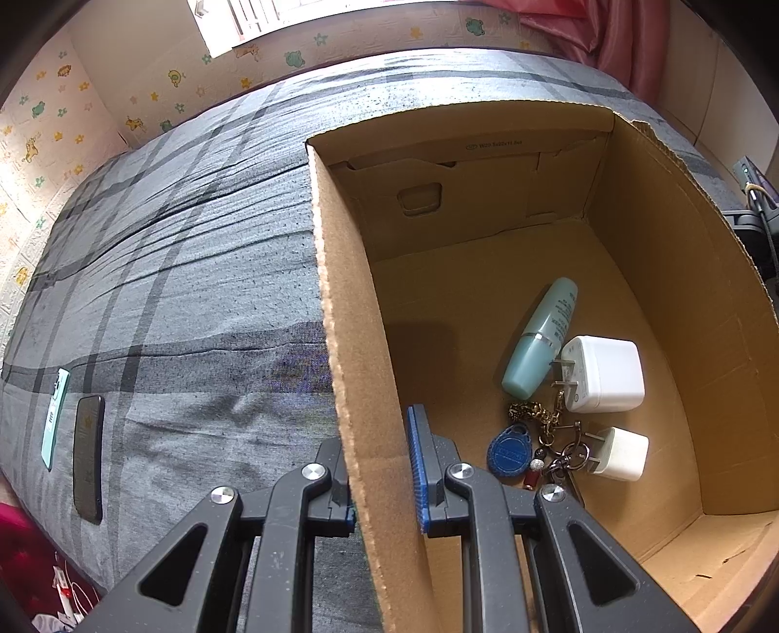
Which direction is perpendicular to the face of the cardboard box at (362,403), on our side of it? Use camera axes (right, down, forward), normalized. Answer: [0.90, -0.36, -0.25]
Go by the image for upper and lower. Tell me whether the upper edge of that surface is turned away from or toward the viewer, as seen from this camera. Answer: Away from the viewer.
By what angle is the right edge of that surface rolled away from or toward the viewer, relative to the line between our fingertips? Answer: Away from the viewer by 63°.
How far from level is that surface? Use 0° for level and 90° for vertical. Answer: 74°.
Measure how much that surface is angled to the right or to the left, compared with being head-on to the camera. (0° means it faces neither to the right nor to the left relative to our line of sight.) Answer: To the right by 64°.
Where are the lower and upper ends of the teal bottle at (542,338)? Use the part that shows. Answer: (512,396) and (569,278)
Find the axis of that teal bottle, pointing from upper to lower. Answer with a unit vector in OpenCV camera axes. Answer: [-0.59, 0.74, -0.32]
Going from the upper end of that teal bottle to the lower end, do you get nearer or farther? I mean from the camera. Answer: Nearer.
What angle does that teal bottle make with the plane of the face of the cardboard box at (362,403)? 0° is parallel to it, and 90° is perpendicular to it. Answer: 46°.
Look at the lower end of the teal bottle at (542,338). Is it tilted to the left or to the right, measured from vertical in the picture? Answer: To the left.
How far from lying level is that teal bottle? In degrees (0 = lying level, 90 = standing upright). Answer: 1°.
